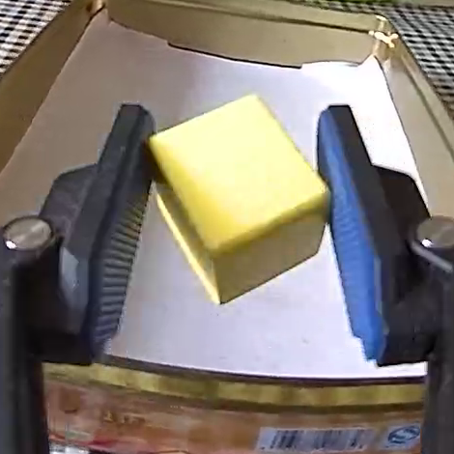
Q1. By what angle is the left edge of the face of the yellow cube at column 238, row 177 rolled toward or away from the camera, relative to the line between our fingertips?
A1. Away by 5 degrees

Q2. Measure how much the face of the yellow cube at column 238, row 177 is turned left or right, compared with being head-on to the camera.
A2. Left by 5 degrees

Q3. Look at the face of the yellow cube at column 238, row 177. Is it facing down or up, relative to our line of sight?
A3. Up

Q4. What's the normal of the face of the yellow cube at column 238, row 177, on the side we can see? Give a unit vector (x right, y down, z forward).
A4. (-0.08, -0.42, -0.90)

